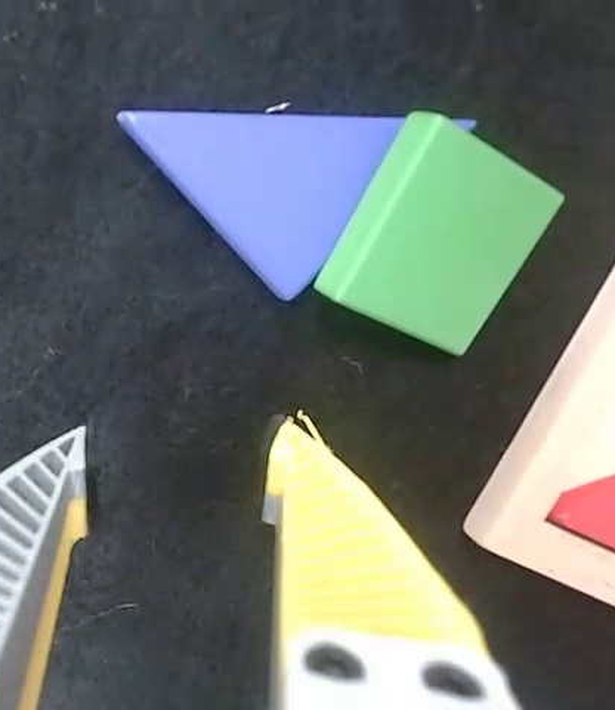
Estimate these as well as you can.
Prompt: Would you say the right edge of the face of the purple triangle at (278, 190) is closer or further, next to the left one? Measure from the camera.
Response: Further

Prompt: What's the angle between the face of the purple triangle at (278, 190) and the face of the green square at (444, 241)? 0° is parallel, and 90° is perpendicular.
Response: 9 degrees

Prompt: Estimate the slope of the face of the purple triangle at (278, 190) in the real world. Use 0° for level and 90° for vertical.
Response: 3 degrees

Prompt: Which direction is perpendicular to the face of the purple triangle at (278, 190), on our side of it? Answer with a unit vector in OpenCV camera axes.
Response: (0.20, 0.23, -0.95)

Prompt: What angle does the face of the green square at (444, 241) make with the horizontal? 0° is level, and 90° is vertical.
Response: 7 degrees

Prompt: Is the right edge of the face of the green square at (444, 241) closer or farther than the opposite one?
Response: Farther

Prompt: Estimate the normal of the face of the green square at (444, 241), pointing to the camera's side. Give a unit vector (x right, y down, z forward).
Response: (0.33, 0.31, -0.89)

